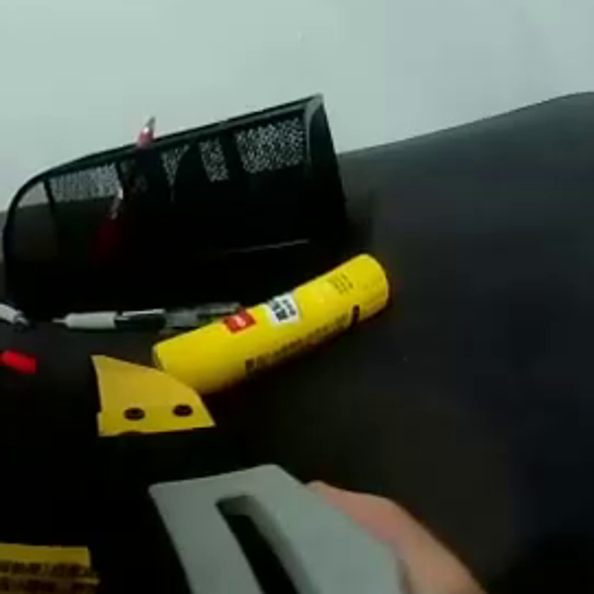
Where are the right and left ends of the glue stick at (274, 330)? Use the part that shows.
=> (384, 273) and (158, 375)
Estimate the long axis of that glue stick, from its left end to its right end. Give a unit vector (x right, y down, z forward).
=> x=0.83, y=-0.35, z=0.43
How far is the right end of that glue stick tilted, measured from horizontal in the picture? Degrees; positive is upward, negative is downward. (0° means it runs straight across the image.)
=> 24
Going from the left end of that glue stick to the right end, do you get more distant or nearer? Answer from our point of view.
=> More distant
